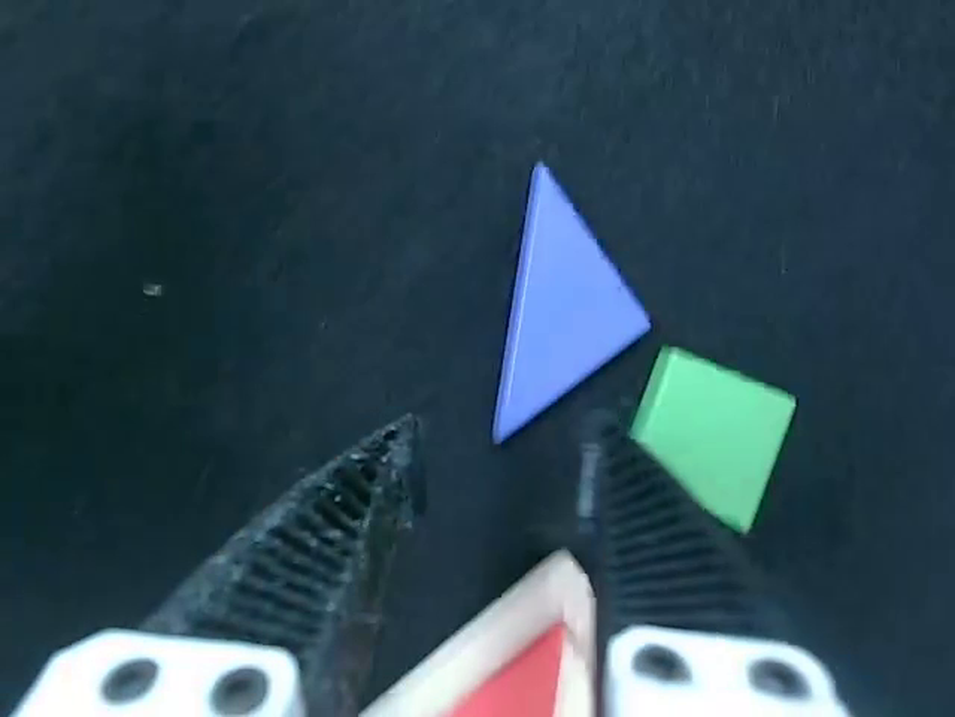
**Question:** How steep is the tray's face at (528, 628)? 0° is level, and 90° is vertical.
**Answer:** 3 degrees

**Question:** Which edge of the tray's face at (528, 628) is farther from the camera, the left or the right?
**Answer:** the right edge

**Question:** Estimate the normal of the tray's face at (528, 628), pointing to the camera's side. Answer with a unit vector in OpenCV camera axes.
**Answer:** (0.10, -0.01, -0.99)

